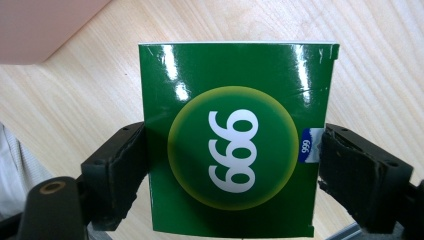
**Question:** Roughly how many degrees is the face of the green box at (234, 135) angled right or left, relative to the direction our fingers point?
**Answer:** 5° left

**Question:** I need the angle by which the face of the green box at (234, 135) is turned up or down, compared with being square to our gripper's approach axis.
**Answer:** 4° up

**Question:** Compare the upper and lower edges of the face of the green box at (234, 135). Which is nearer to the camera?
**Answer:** Upper

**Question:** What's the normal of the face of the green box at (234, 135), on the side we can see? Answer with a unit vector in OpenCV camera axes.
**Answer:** [-0.08, 0.23, -0.97]

